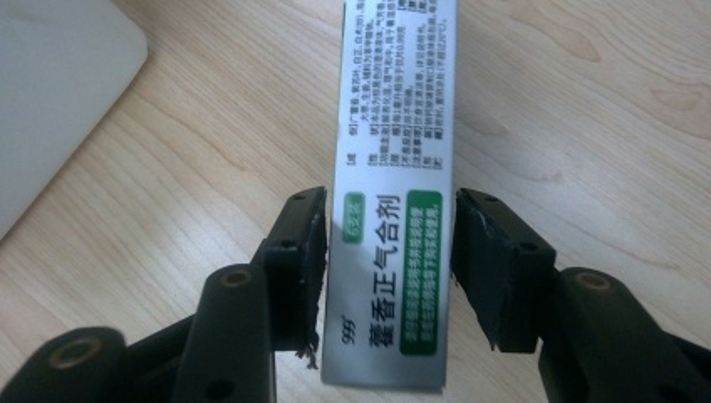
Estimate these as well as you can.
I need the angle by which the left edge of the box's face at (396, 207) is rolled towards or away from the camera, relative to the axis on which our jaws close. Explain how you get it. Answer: Normal (right, down, forward): [-0.06, -0.08, -1.00]
Line between the fingertips: [1.00, 0.01, 0.01]
Result: 4 degrees away
